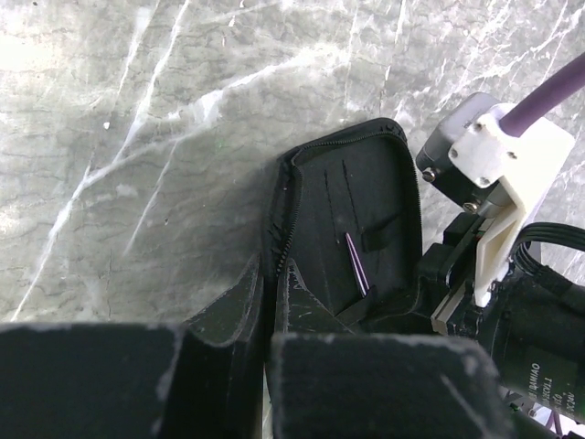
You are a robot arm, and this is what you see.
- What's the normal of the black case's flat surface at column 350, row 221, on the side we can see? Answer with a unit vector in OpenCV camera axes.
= (0.54, 0.20, -0.81)
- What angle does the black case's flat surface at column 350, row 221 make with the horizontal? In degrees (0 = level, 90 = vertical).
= 2°
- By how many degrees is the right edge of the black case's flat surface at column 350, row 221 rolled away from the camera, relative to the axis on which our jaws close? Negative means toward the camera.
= 33
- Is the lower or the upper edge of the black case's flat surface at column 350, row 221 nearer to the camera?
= The upper edge
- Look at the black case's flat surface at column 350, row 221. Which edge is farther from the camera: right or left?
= The right edge
